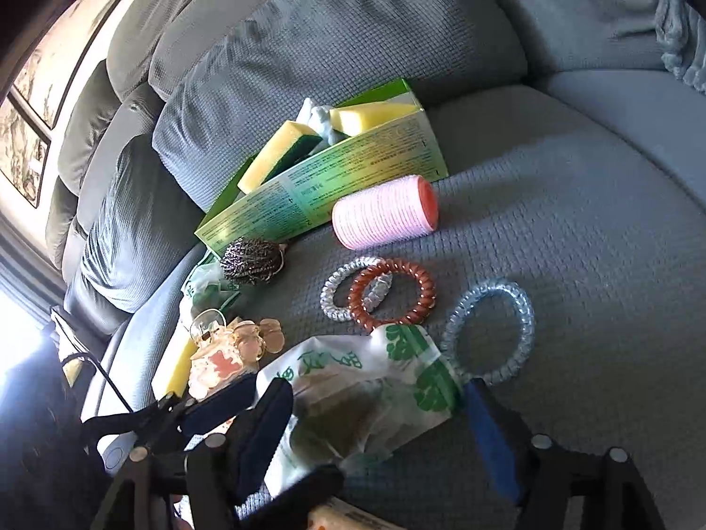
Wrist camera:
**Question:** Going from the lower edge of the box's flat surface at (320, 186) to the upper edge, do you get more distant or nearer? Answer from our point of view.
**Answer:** nearer

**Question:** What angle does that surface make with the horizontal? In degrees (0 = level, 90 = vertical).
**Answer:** 90°

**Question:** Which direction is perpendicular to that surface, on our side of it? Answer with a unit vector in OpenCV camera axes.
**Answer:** x=-0.05, y=0.72, z=-0.70

